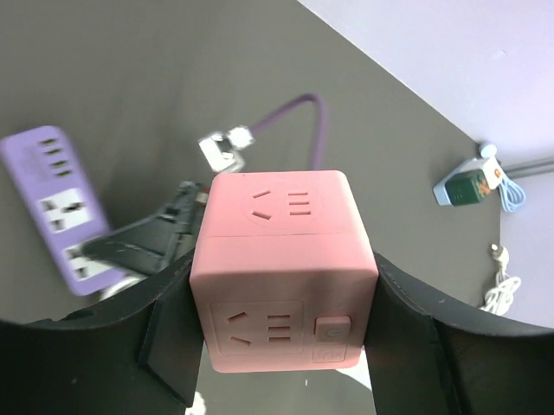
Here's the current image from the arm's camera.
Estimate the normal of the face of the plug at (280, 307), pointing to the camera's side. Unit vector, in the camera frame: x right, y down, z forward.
x=0.03, y=0.55, z=-0.84
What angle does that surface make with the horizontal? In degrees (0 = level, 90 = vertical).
50 degrees.
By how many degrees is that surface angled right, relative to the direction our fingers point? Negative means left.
4
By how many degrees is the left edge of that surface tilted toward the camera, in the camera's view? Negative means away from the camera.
4
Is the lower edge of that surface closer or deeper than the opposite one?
Deeper.
